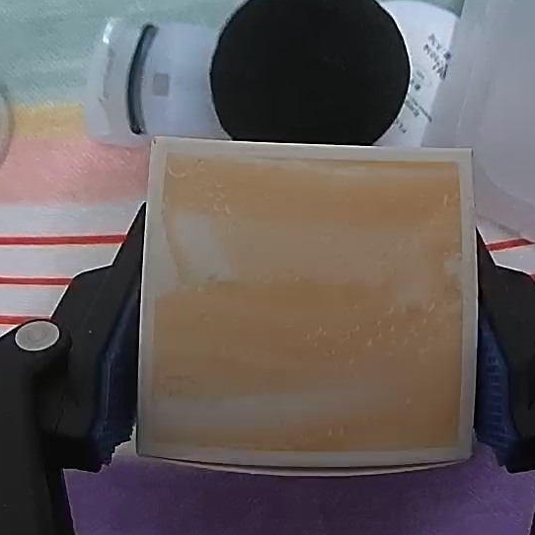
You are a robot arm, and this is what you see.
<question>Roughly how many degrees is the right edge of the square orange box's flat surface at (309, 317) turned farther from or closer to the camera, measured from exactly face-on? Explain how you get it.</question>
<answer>Normal (right, down, forward): x=0.00, y=-0.08, z=-1.00
Result: farther by 4°</answer>
